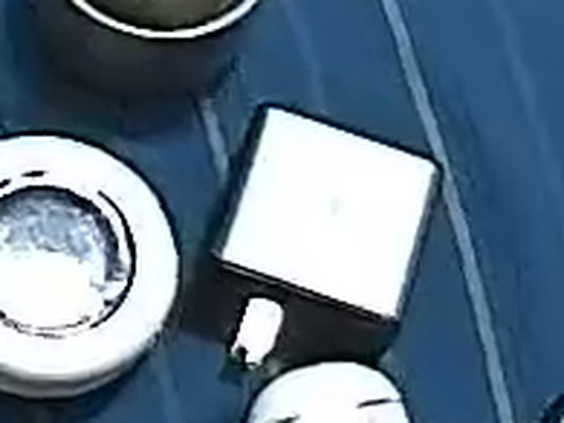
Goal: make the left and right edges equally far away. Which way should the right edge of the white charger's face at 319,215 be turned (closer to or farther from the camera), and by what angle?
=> turn it closer to the camera by 13 deg
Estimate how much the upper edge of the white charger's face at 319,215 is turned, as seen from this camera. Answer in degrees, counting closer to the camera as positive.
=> -21
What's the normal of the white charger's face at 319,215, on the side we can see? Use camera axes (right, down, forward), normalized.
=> x=0.19, y=-0.36, z=-0.91
